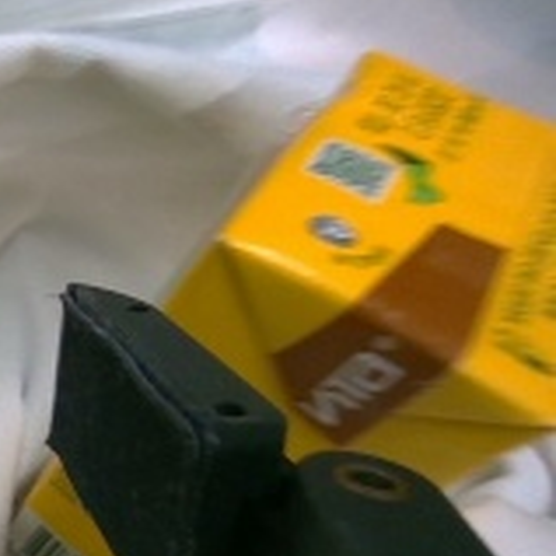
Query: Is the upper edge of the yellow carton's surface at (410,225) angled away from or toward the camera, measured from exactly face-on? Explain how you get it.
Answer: Normal (right, down, forward): [0.49, -0.60, -0.63]
Result: Away from the camera.
